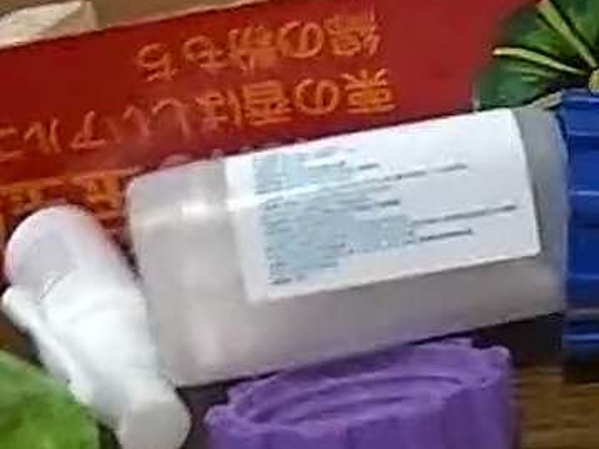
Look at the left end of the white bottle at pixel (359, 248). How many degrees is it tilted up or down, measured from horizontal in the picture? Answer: Down by 10°
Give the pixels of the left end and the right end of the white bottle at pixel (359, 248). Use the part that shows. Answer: (141, 288) and (578, 211)
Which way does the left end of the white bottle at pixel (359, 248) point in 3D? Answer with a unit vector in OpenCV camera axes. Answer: [-0.98, 0.18, 0.03]
